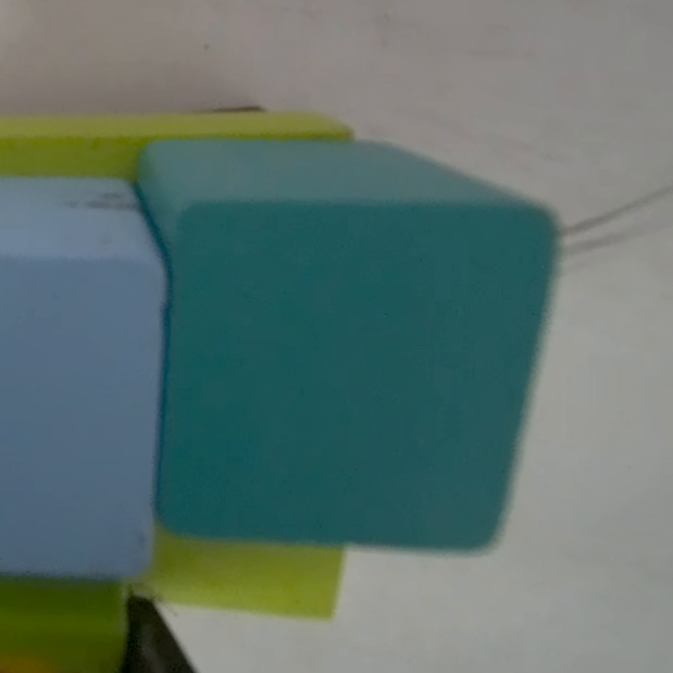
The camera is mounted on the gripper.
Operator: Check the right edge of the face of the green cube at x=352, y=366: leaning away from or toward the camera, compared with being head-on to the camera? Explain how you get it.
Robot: Normal (right, down, forward): (0.32, 0.38, -0.87)
Result: away
